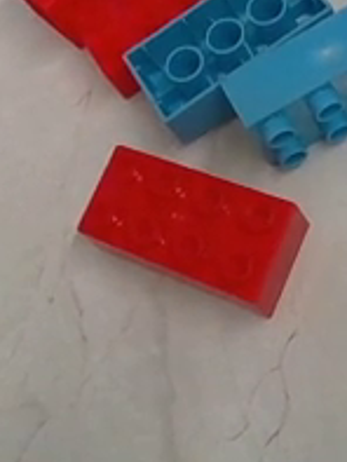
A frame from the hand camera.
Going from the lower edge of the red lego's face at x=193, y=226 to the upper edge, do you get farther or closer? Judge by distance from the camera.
Farther
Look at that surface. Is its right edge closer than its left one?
Yes
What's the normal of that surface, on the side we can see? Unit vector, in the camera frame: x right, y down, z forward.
x=-0.34, y=-0.28, z=-0.90
